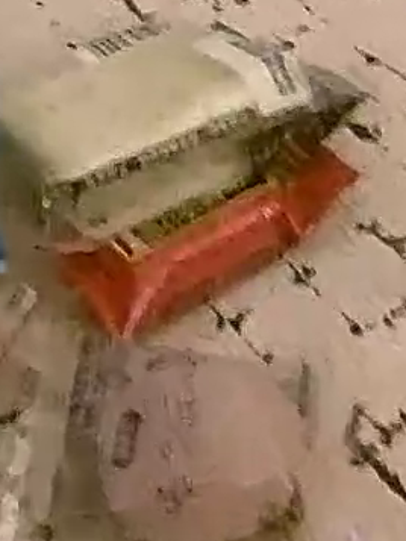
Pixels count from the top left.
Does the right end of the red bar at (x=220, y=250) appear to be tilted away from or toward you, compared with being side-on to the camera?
Away from me

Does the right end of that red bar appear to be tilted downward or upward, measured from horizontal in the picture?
Upward

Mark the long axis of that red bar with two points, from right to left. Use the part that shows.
(x=353, y=174) and (x=85, y=326)

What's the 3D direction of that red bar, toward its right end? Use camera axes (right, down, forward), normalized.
(0.83, -0.47, 0.31)

